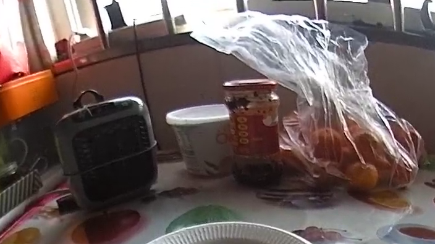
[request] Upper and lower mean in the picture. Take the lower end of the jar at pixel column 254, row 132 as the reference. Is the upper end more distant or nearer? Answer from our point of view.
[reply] nearer
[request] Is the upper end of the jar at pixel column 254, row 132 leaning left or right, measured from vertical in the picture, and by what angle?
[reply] 6° left
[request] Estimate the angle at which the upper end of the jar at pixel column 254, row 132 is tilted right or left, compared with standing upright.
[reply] 0°
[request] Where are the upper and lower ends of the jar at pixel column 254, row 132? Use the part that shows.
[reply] column 248, row 79 and column 259, row 186
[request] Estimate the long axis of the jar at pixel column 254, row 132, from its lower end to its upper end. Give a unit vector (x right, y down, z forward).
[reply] (-0.12, -0.97, -0.19)
